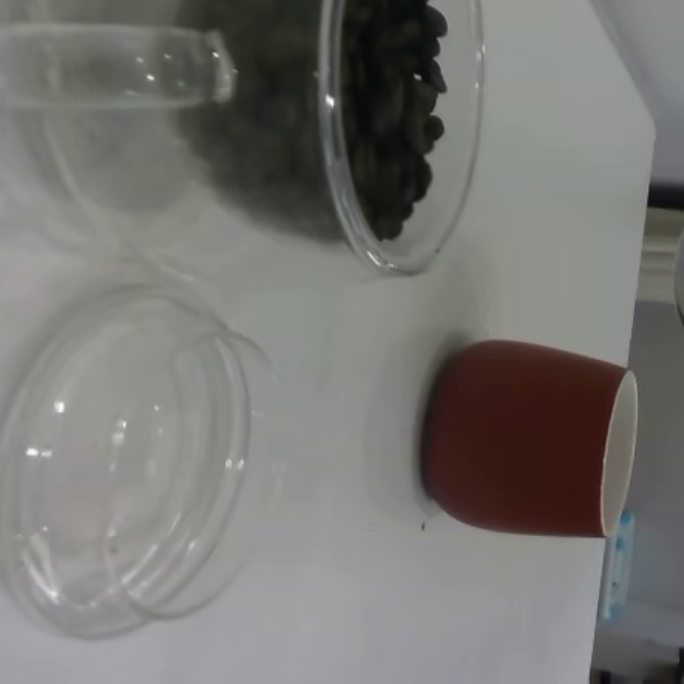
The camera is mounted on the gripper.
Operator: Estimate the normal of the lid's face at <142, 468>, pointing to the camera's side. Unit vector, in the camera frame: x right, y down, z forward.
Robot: [0.88, 0.12, -0.46]
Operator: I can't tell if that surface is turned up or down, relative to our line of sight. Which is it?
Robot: Down
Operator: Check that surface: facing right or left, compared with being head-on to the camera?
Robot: Right
